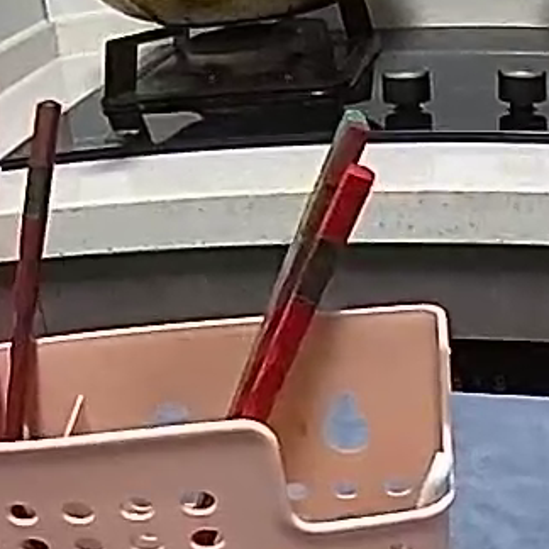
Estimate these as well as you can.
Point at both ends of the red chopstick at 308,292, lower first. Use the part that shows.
253,421 and 364,164
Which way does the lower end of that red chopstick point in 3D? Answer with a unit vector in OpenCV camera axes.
(-0.33, 0.83, 0.46)
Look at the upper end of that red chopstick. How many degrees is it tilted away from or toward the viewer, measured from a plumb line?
5° toward the viewer.
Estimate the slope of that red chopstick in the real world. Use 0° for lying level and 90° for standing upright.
63°.
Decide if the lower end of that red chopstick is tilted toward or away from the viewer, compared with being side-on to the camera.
Away from the viewer.
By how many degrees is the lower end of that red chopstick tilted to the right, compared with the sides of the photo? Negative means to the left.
-23
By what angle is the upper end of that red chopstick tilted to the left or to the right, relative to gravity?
26° to the right.
